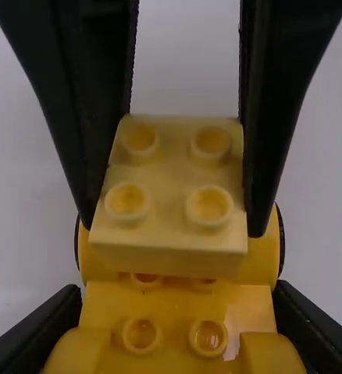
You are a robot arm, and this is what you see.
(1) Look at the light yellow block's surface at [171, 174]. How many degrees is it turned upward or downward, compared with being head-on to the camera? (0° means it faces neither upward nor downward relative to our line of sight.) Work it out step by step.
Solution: Normal (right, down, forward): (-0.07, -0.46, -0.89)
Result: 30 degrees upward
